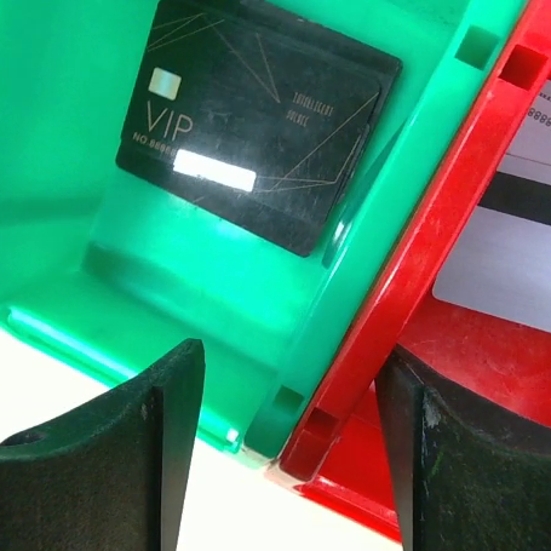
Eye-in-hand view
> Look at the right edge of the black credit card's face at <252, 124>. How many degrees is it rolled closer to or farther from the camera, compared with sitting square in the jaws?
14 deg closer
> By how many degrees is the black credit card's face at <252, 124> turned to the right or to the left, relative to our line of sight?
19 deg left
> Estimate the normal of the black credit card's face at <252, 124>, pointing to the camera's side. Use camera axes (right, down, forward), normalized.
x=-0.27, y=0.16, z=-0.95
